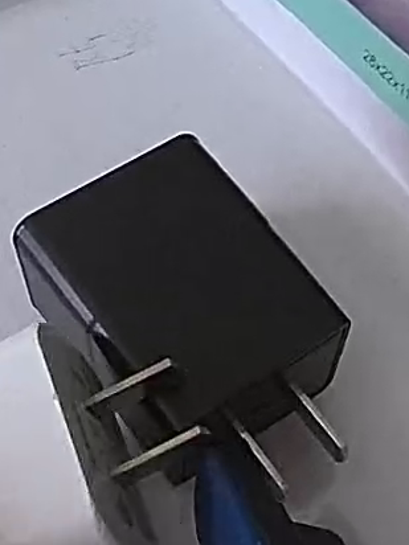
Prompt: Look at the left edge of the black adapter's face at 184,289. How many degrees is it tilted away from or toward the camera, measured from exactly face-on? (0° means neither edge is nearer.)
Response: toward by 2 deg

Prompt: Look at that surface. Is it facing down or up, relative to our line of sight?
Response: up

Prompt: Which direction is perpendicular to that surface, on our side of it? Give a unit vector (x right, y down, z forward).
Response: (0.05, -0.53, -0.85)

